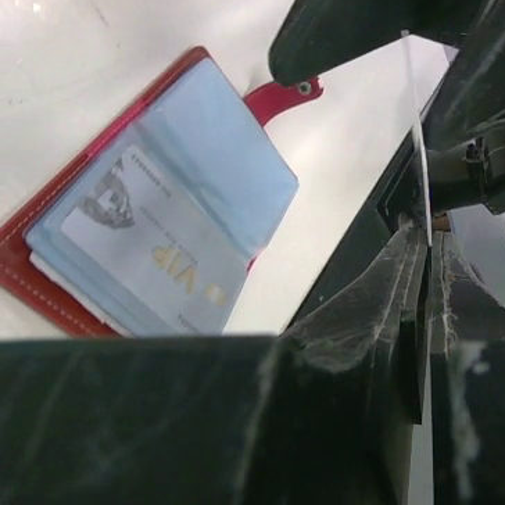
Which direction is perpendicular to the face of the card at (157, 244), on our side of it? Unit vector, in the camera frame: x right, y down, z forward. [0.77, -0.18, -0.62]
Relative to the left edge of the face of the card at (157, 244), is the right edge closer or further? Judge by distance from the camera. further
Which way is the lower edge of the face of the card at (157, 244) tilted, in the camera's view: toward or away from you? toward me
